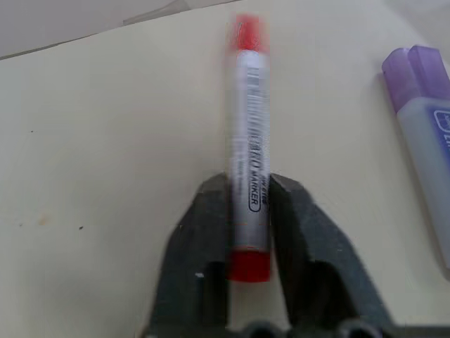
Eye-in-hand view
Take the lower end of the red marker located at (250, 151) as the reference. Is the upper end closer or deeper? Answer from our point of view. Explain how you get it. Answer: Ends: upper (251, 14); lower (250, 281)
Axis, lower to upper (right, down, forward): (0.05, -0.89, 0.45)
Result: deeper
